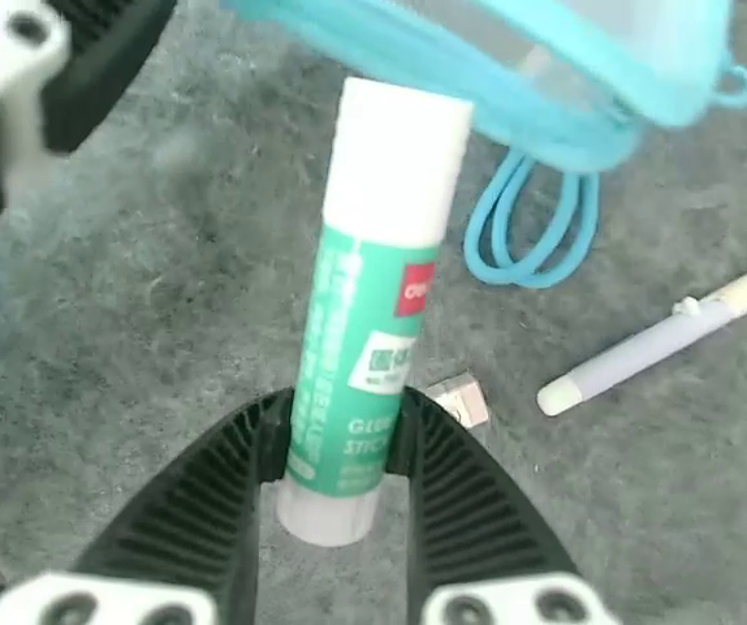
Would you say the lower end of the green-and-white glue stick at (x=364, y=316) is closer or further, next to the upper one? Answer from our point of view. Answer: Further
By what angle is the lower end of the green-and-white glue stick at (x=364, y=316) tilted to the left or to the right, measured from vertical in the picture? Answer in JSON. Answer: {"direction": "left", "degrees": 11}
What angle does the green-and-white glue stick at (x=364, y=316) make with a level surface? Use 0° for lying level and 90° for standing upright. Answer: 15°
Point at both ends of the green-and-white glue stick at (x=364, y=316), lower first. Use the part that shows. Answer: (x=320, y=545) and (x=409, y=88)
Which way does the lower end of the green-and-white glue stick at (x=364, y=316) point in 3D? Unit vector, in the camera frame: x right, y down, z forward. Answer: x=-0.18, y=0.91, z=0.37
